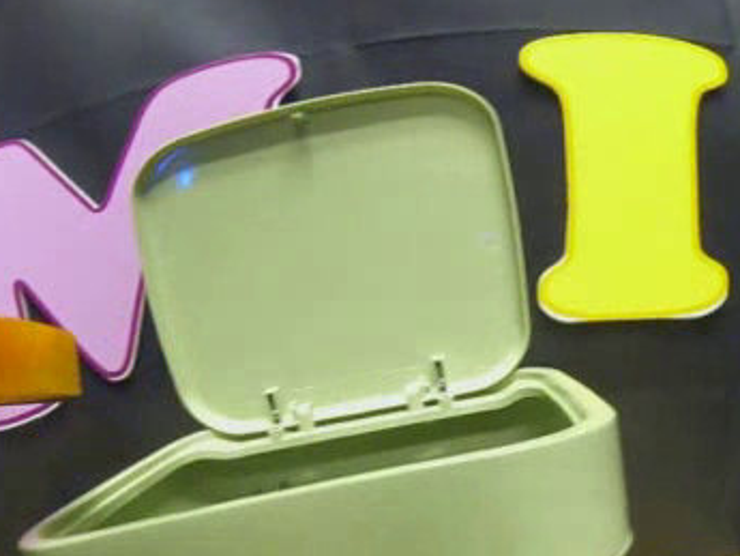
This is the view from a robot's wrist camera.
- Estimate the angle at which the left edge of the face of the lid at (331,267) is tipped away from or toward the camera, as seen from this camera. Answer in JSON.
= {"direction": "away", "degrees": 8}
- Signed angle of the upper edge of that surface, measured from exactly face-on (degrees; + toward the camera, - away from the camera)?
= -1
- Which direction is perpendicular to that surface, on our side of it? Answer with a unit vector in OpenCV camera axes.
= (-0.09, 0.00, -1.00)
